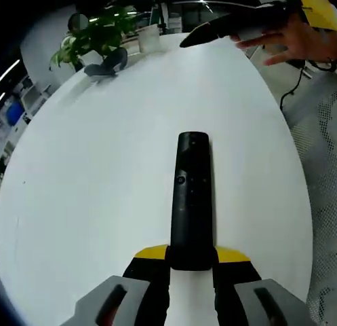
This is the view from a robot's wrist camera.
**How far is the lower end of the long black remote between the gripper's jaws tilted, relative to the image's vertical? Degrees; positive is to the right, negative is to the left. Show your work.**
Ends: lower (192, 270); upper (192, 132)
Result: 0

